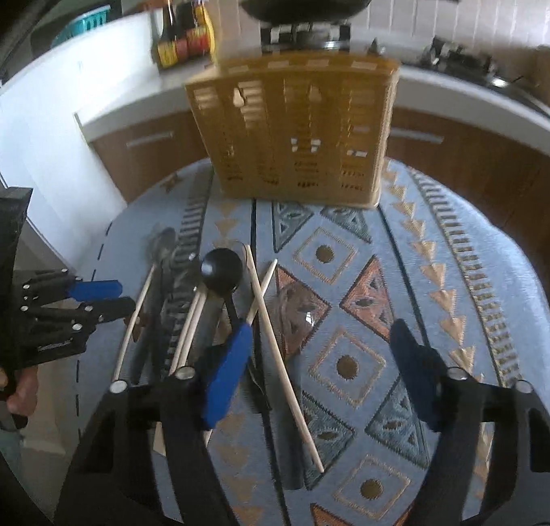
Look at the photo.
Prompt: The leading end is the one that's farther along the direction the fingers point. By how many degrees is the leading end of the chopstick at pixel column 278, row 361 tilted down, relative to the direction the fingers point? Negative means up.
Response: -44

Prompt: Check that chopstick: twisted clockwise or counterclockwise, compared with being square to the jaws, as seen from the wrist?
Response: counterclockwise

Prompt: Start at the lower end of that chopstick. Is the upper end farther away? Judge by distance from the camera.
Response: yes

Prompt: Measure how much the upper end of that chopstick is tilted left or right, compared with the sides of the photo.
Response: left by 18 degrees

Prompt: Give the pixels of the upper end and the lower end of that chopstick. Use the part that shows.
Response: column 246, row 244 and column 322, row 472

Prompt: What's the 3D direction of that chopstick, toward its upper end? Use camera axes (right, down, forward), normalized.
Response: [-0.25, -0.80, 0.54]

